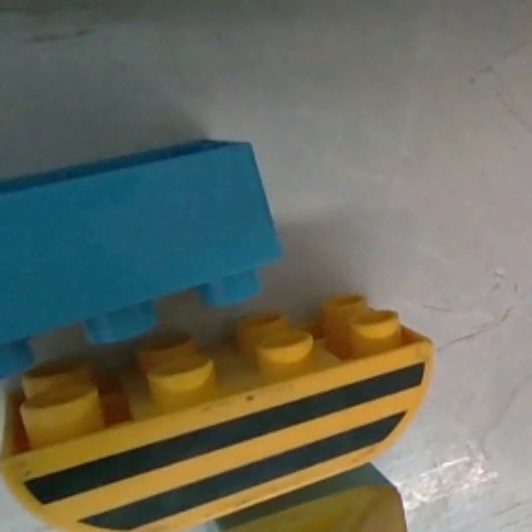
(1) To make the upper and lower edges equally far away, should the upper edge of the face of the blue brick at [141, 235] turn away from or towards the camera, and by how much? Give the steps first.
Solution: Normal (right, down, forward): (0.23, 0.16, -0.96)
Result: Turn it 7° away from the camera
